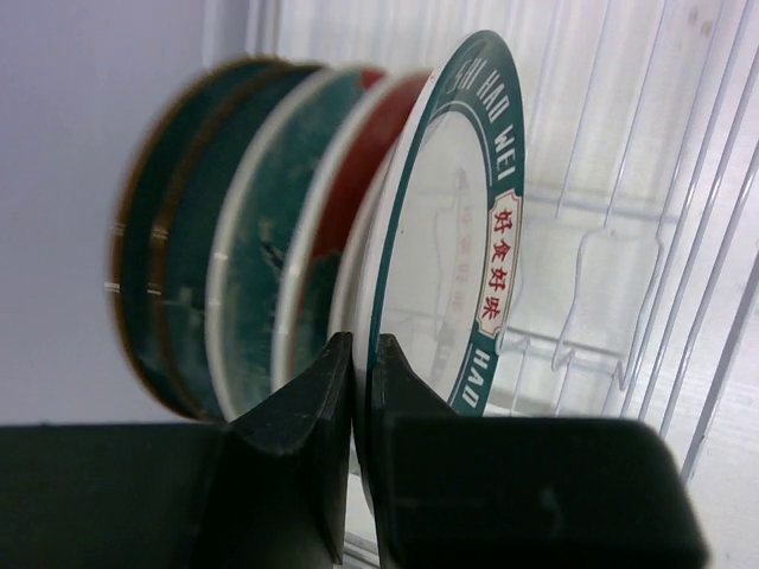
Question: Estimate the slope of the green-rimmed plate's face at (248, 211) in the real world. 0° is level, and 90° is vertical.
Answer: 77 degrees

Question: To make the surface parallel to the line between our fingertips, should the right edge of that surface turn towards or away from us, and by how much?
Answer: turn it towards us by 57 degrees

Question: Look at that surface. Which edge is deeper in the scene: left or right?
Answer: right

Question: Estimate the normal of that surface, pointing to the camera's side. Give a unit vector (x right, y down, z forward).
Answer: [0.83, 0.19, -0.53]

